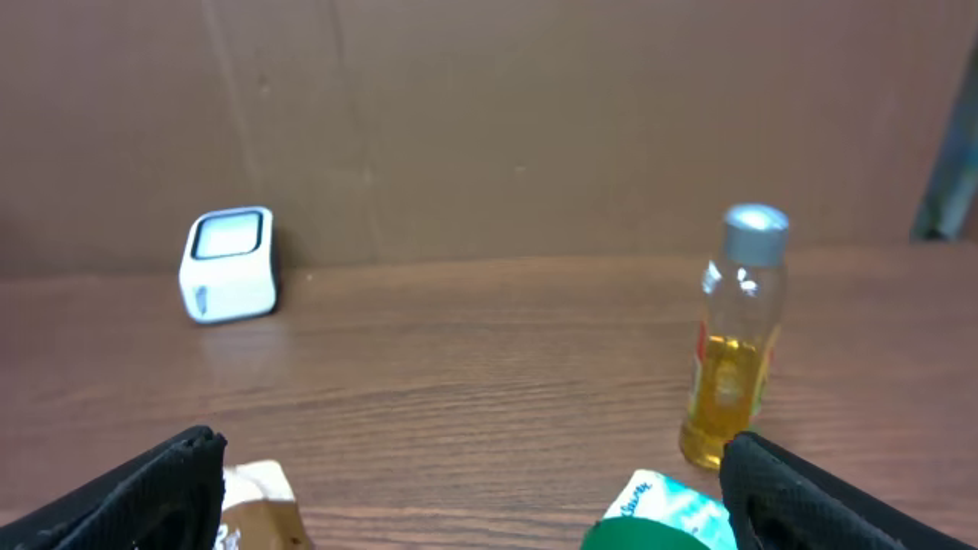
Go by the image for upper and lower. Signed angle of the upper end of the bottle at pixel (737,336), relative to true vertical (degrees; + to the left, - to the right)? -1
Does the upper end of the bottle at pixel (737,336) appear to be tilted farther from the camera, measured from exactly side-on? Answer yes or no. No
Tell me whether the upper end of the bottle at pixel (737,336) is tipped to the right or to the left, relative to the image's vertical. Right
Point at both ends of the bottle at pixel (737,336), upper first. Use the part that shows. (762,205) and (710,469)
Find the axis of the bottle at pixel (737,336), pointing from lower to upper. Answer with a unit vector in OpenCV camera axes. x=-0.01, y=-0.93, z=-0.36
